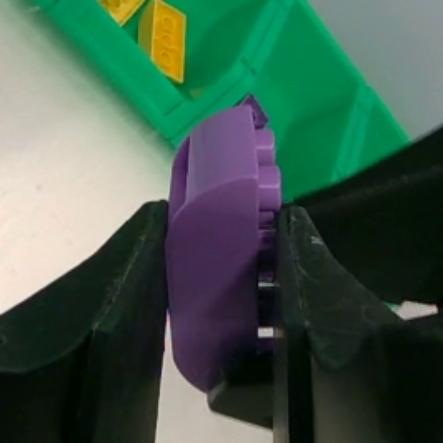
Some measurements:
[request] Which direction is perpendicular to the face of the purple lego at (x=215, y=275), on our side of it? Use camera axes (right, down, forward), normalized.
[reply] x=-0.09, y=0.48, z=-0.87
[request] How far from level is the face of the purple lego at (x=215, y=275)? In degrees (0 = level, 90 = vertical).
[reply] 65°.
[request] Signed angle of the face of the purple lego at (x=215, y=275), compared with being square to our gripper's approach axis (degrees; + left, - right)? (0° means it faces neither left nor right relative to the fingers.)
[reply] 4
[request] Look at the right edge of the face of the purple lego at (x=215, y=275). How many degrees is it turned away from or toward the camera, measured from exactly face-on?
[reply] Toward by 7°.
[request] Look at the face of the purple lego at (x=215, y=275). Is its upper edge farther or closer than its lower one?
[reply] Closer.
